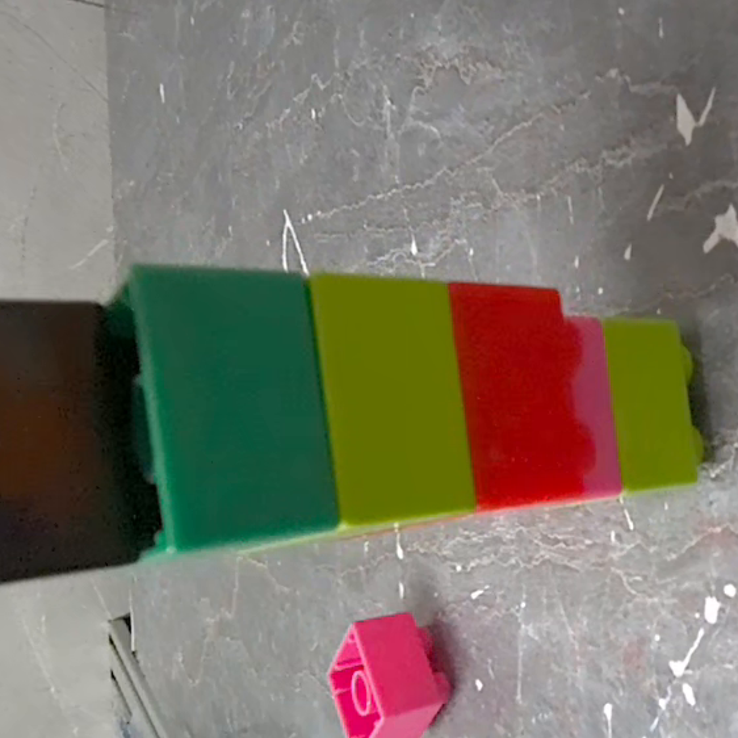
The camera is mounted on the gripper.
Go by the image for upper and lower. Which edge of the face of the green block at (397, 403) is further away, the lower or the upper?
Upper

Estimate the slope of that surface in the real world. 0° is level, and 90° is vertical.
84°

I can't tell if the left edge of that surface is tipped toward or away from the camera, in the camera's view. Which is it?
Toward

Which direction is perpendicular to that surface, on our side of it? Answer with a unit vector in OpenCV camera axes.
[0.45, -0.17, -0.88]

